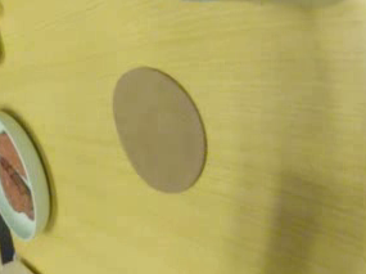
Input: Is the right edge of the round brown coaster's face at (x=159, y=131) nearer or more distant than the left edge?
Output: nearer
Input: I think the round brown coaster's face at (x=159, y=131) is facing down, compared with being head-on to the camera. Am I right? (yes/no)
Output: yes
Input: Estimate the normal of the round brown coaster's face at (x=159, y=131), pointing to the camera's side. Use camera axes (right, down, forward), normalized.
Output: [-0.71, 0.19, -0.67]
